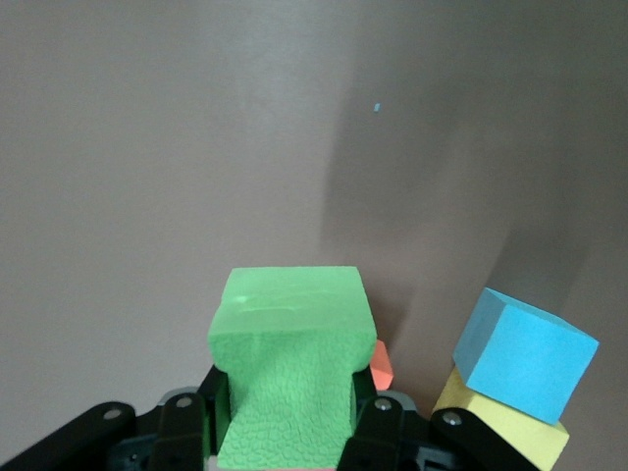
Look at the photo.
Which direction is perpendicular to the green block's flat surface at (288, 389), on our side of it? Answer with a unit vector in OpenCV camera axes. [0.02, 0.26, -0.96]
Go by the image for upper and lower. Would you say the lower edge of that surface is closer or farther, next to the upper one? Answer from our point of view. farther
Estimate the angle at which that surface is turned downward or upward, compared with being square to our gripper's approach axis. down by 11°
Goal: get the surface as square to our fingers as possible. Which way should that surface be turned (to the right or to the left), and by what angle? turn it left by 1°
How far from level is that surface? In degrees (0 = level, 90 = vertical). 9°
